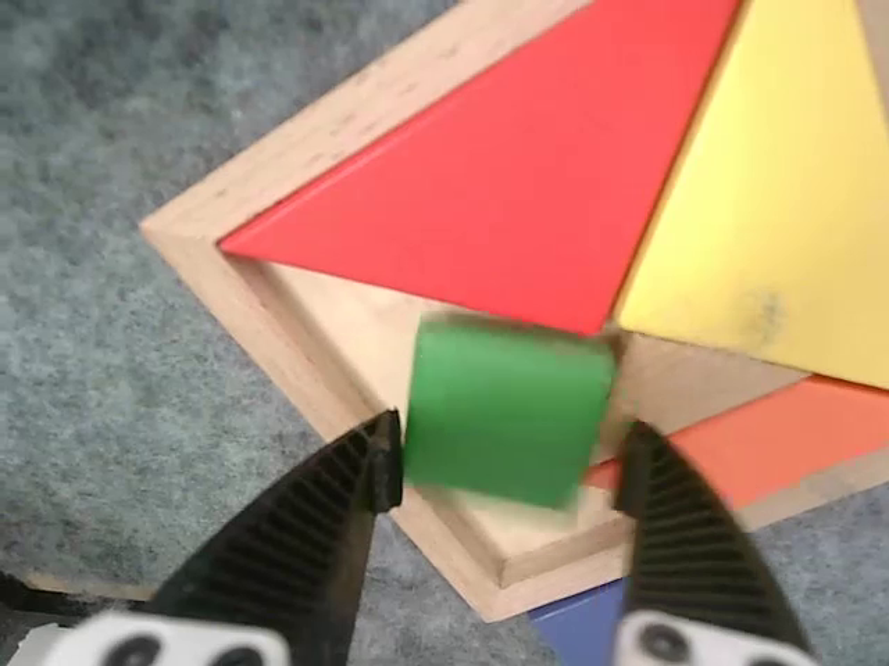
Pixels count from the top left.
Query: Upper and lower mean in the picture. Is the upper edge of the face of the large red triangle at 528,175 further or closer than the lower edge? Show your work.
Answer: Normal (right, down, forward): [-0.02, 0.44, -0.90]
Result: closer
